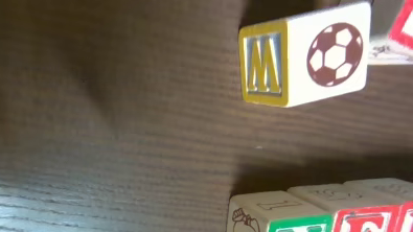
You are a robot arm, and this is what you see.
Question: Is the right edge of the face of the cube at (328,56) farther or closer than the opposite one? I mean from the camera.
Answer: Farther

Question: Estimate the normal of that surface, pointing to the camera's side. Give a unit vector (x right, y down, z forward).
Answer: [0.44, 0.14, -0.89]

